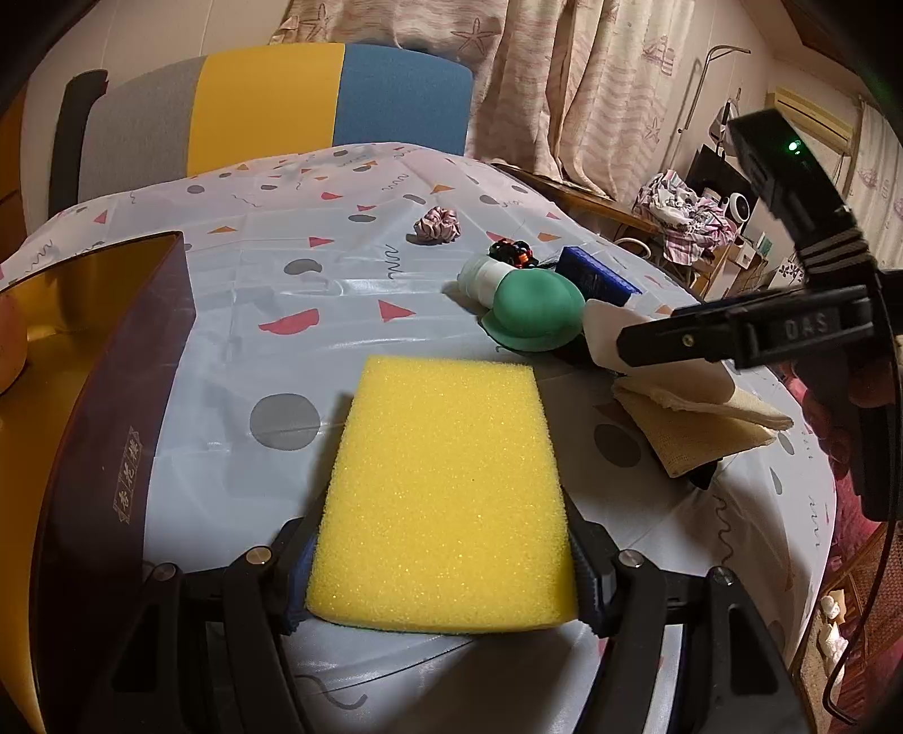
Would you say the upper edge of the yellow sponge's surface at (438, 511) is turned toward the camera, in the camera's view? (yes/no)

no

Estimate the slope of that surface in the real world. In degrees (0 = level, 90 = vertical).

8 degrees

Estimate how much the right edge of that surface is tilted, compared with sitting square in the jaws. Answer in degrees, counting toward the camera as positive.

-4

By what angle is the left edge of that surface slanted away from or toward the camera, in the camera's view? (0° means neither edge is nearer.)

toward by 5 degrees

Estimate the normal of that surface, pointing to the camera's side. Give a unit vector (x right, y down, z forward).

x=0.10, y=-0.74, z=-0.66

